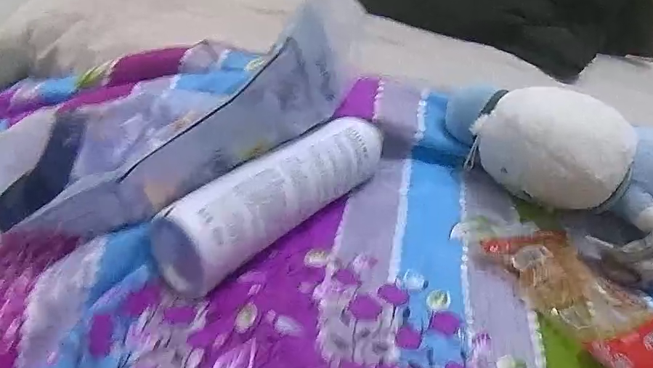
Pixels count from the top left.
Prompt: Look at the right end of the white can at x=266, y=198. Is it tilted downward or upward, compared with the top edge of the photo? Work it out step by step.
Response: Ends: right x=380, y=136; left x=158, y=270
Result: up

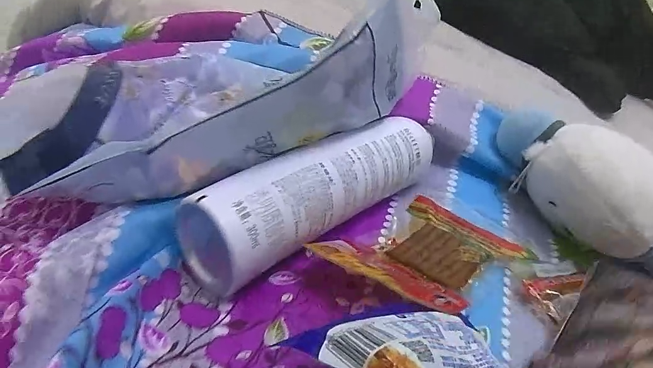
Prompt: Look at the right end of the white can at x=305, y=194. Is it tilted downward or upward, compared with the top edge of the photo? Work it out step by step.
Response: Ends: right x=429, y=134; left x=188, y=266
Result: up

